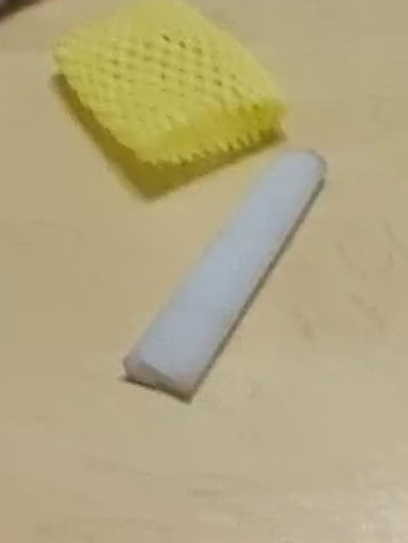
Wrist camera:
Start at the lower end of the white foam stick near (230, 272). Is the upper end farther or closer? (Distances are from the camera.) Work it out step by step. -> Ends: upper (308, 149); lower (147, 392)
Axis, lower to upper (right, down, forward): [0.48, -0.70, 0.53]
Result: Farther.
